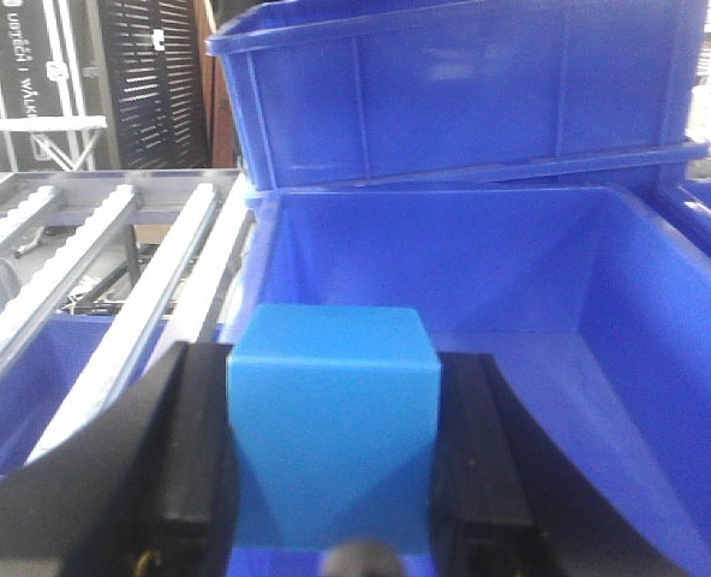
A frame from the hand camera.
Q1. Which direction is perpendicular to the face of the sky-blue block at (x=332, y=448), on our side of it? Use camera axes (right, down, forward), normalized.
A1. x=0.02, y=0.30, z=-0.95

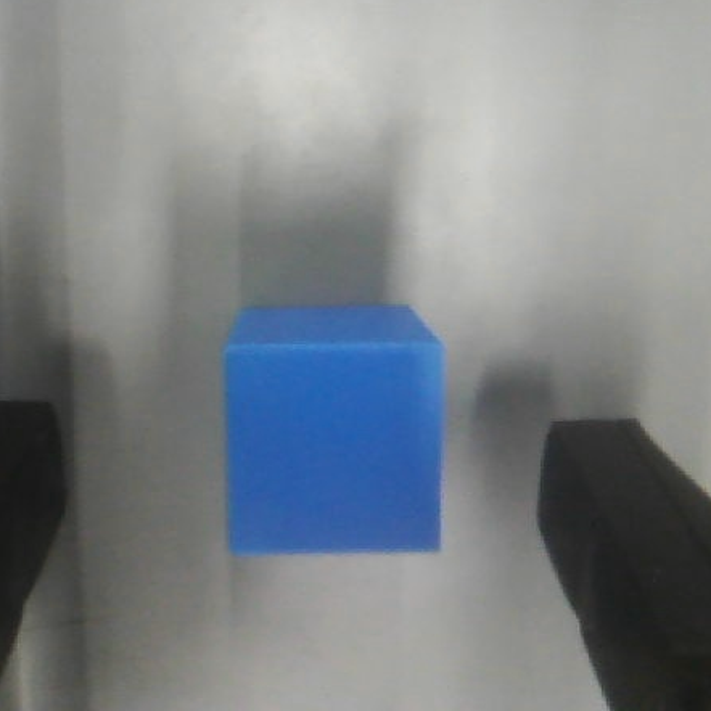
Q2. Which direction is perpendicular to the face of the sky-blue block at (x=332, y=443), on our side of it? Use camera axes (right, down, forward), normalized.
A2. x=0.08, y=0.17, z=-0.98

